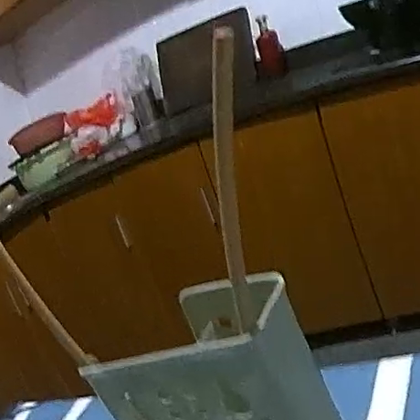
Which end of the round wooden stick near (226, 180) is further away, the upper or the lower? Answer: the lower end
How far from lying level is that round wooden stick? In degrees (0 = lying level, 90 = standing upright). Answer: 68°
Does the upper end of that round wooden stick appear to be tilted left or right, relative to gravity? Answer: right
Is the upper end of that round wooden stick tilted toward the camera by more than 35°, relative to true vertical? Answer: no
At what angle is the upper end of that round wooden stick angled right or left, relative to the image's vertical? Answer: left by 4°
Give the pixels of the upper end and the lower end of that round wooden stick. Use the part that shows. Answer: (223, 25) and (246, 333)
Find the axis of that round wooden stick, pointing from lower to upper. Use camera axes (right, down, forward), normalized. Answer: (-0.12, -0.86, -0.50)
